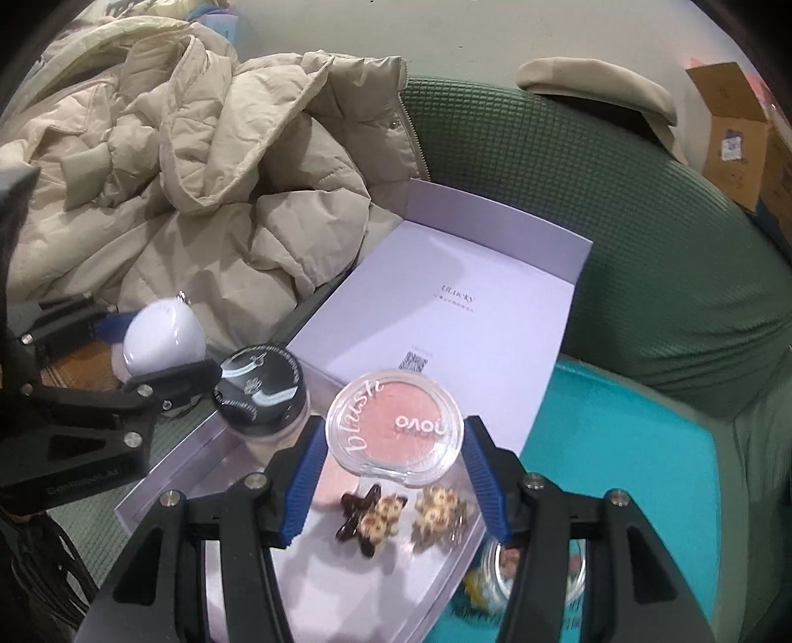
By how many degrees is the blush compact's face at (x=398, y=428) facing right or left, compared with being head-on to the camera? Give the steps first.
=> Normal (right, down, forward): (0.00, -0.67, -0.74)
Result: 0°
